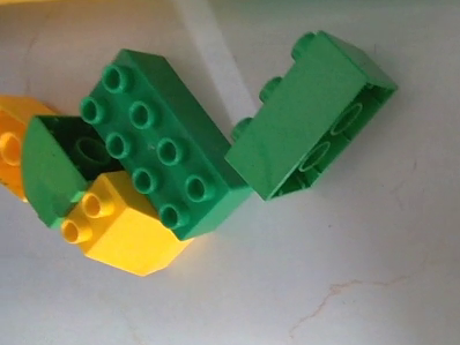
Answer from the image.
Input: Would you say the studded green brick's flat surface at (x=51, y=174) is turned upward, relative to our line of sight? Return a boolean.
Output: false
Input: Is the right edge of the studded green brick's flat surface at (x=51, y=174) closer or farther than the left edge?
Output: closer
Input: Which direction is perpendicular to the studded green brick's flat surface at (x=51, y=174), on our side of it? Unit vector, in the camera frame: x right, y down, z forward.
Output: (-0.56, 0.09, -0.82)
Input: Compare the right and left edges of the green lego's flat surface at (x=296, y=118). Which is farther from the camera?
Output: the left edge
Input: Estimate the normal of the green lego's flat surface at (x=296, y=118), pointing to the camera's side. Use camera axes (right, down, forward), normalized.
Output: (-0.56, 0.11, -0.82)
